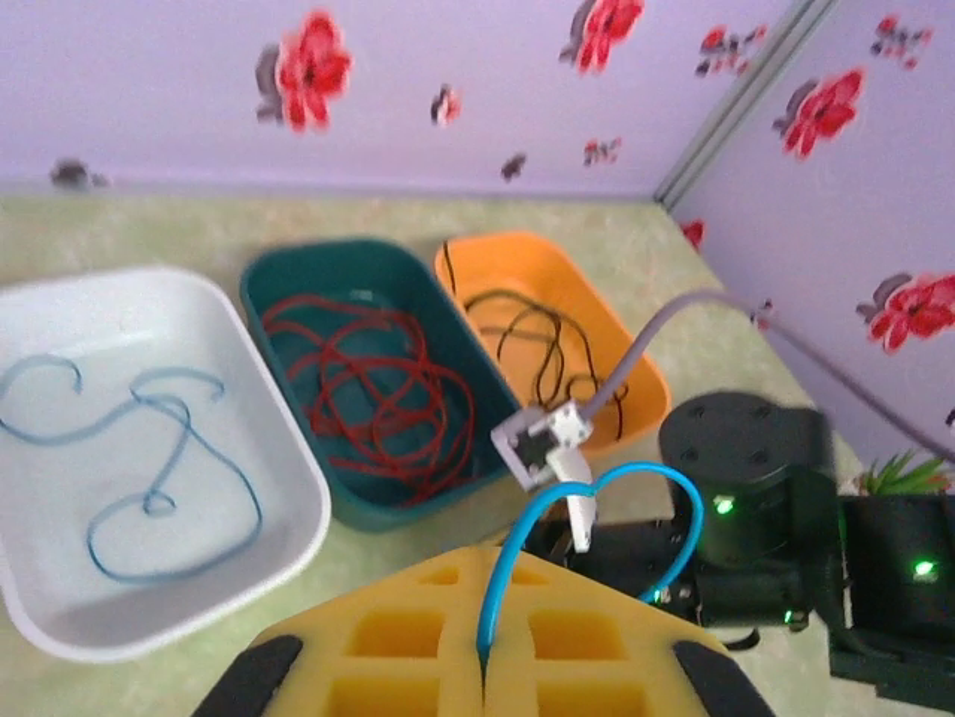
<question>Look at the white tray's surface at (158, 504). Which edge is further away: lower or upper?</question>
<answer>the upper edge</answer>
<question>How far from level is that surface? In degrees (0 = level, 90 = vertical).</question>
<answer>1 degree</answer>
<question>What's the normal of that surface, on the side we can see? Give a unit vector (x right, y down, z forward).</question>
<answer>(0.37, -0.58, -0.73)</answer>
